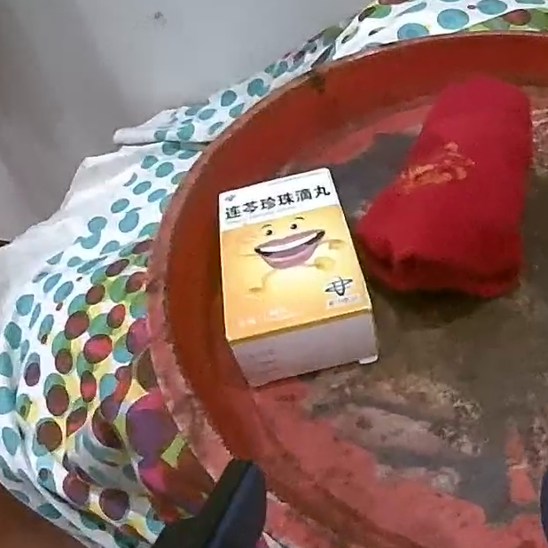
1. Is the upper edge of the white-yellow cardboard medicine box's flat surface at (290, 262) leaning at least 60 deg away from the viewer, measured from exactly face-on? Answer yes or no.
no
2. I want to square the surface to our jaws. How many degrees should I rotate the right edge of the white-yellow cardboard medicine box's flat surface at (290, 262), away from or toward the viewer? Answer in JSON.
{"turn": "away", "degrees": 4}
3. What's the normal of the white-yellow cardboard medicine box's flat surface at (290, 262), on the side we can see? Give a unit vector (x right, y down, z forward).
(-0.22, -0.68, -0.70)
